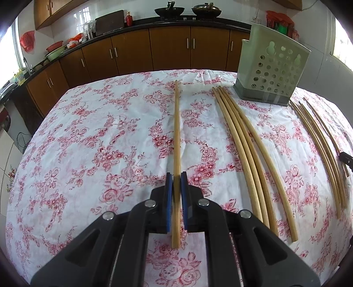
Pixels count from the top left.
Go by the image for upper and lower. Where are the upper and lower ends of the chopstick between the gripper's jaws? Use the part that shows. (x=177, y=80) and (x=176, y=248)
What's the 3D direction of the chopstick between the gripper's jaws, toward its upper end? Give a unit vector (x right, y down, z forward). x=0.01, y=-0.77, z=0.64
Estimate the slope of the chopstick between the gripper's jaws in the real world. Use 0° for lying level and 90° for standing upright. 1 degree.
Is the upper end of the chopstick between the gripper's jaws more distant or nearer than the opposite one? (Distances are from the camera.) More distant.
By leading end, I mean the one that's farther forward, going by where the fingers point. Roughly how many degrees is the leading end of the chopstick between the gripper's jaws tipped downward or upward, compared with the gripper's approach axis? Upward by 35 degrees.
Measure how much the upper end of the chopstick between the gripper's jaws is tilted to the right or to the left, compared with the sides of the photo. 0 degrees.
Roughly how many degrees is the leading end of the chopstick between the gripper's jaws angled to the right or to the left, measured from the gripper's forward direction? To the right by 1 degree.
